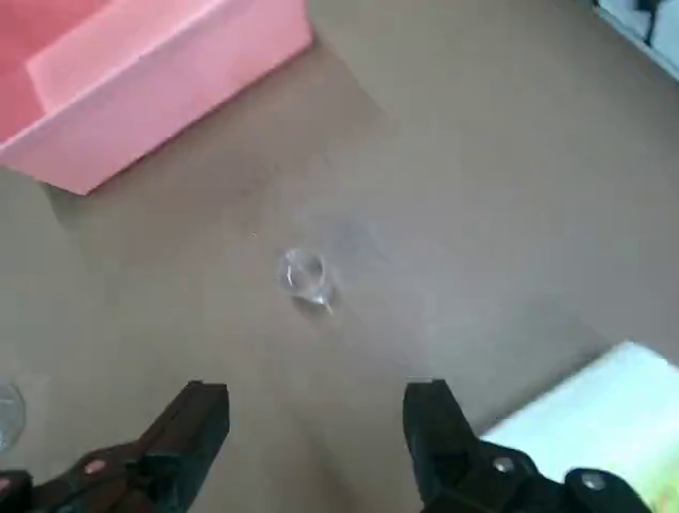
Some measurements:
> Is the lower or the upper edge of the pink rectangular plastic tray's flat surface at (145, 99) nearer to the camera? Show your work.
Normal (right, down, forward): [0.52, 0.82, -0.24]
Result: Upper
